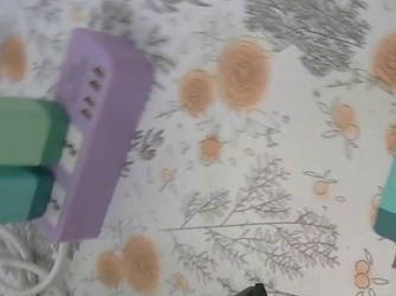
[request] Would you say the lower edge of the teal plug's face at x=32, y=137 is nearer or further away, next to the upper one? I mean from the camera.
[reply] Further away.
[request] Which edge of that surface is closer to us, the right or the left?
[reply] Left.
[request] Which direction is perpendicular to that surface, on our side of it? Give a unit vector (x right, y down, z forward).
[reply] x=0.57, y=0.51, z=-0.65
